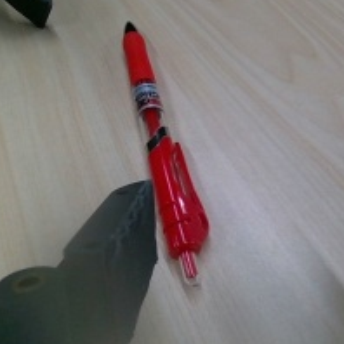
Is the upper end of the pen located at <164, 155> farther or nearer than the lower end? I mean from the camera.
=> Farther.
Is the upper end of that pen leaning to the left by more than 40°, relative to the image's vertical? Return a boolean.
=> False
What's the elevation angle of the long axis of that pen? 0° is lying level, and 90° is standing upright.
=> 2°.
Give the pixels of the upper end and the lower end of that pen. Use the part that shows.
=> <126, 23> and <199, 277>
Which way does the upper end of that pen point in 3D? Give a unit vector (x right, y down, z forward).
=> x=-0.22, y=-0.78, z=0.58
